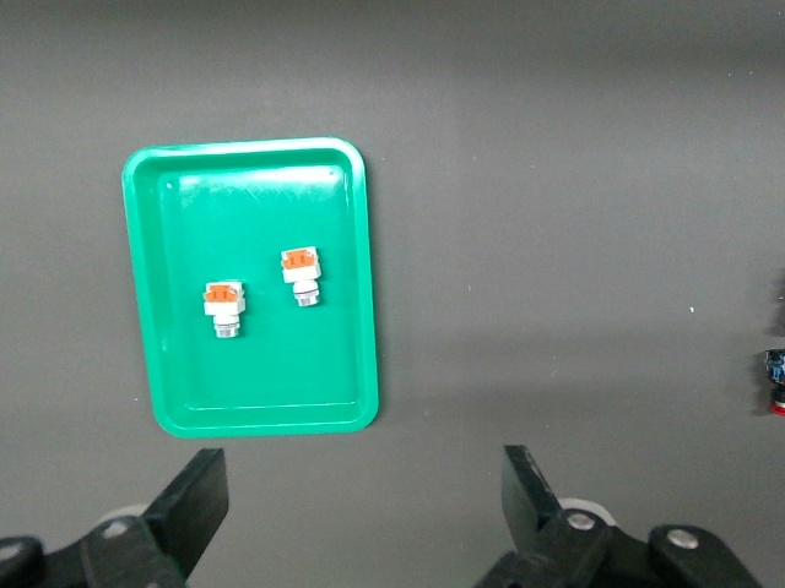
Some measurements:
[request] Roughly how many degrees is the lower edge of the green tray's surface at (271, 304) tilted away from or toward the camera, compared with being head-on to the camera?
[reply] 10 degrees away from the camera
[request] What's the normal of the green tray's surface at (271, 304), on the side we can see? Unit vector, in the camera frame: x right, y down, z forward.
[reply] [-0.02, 0.14, -0.99]
